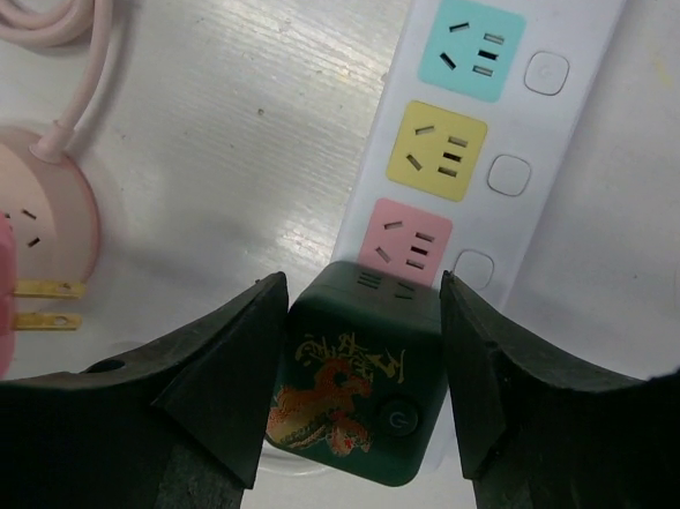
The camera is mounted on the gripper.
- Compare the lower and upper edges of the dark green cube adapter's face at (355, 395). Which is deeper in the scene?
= Lower
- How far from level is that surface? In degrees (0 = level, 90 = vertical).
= 3°
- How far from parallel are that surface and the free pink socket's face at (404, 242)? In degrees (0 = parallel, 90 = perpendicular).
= 2°
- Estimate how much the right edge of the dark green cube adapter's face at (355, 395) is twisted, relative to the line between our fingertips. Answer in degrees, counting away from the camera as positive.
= -5
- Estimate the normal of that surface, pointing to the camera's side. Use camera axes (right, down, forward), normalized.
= (-0.18, 0.19, -0.96)
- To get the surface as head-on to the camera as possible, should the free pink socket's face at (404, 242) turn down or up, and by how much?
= Turn it up by 11°
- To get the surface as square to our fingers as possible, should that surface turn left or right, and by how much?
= Turn it right by 8°
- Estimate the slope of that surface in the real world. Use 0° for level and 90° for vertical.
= 1°
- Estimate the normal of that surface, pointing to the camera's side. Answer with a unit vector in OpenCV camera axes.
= (-0.20, 0.21, -0.96)
